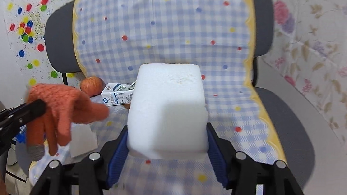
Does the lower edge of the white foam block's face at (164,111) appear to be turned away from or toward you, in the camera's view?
toward
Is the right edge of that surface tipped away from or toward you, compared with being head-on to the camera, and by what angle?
4° toward
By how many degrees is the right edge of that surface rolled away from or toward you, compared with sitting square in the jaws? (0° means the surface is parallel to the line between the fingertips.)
3° toward
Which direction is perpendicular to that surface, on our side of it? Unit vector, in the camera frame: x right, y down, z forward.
(-0.02, -0.61, -0.79)
